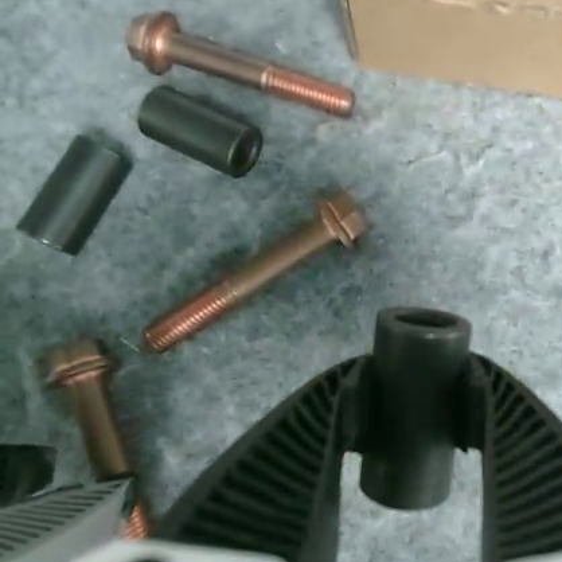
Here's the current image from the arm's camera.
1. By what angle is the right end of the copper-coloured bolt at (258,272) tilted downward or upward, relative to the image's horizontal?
33 degrees up
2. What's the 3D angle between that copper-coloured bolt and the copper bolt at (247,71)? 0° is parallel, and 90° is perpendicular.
52 degrees
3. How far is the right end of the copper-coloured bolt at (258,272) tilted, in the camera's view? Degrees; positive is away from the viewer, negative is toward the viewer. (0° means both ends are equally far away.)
-8
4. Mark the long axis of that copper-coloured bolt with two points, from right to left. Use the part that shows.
(358,207) and (146,345)
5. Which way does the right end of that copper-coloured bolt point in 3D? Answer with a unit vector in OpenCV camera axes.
x=0.82, y=-0.56, z=-0.11
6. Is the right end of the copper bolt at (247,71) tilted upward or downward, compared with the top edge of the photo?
Down
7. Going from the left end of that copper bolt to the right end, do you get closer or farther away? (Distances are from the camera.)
Closer
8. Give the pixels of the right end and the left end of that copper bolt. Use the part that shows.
(353,105) and (127,33)
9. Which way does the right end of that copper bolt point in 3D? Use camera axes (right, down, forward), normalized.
x=0.93, y=0.30, z=-0.22
